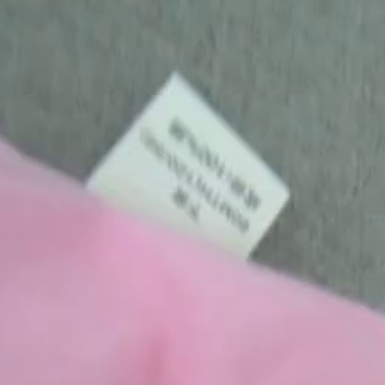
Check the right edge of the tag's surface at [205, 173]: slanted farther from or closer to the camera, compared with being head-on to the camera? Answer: Farther
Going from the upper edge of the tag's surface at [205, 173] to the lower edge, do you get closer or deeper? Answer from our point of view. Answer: Closer
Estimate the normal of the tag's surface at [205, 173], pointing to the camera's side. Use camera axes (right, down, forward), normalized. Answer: [0.38, -0.40, -0.84]
